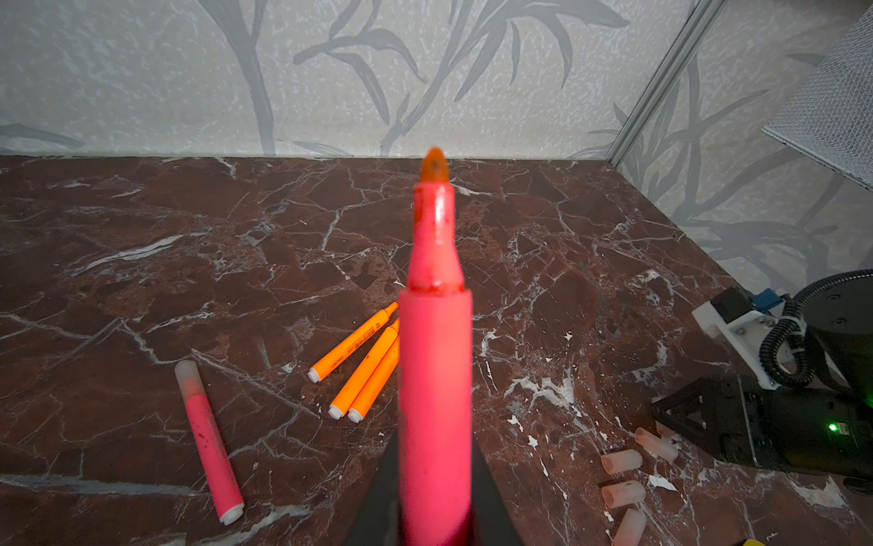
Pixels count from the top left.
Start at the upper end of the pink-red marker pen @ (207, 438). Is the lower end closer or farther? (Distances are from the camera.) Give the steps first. Ends: lower (233, 522); upper (183, 360)
Axis, upper to lower (right, down, forward): [0.62, 0.66, -0.43]
Result: Closer.
